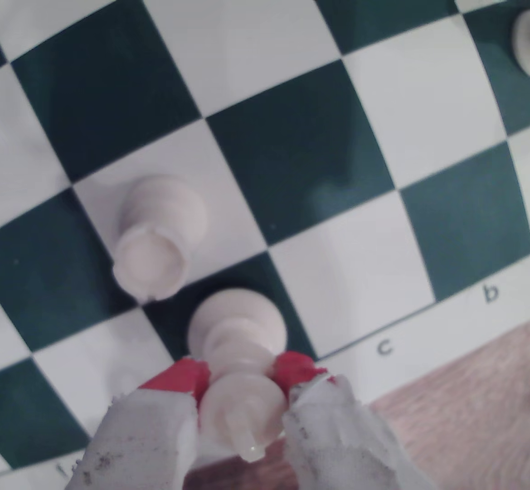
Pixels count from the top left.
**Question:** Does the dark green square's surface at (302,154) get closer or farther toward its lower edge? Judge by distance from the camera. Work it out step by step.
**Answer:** Normal (right, down, forward): [0.10, 0.32, -0.94]
Result: farther

